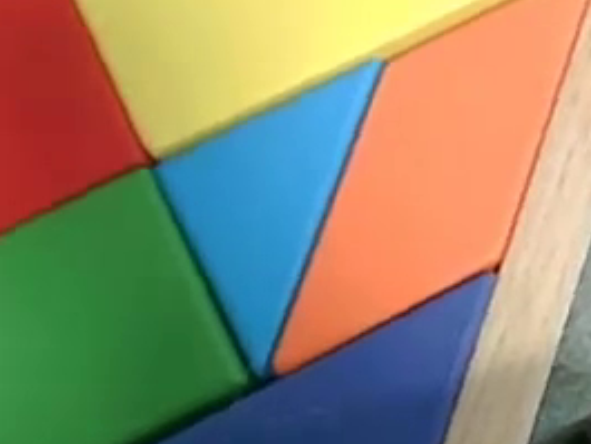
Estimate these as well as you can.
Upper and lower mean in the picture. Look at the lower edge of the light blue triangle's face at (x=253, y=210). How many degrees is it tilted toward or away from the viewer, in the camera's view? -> 19 degrees toward the viewer.
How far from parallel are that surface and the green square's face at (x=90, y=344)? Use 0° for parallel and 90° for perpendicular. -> 3 degrees.
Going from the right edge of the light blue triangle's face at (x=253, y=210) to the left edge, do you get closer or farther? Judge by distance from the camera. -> Farther.
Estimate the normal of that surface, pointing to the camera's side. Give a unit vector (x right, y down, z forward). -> [-0.32, -0.29, -0.90]
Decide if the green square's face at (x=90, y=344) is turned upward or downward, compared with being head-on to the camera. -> Upward.
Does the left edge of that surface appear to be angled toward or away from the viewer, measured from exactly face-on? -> Away from the viewer.
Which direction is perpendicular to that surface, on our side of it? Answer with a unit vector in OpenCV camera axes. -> [-0.31, -0.25, -0.92]
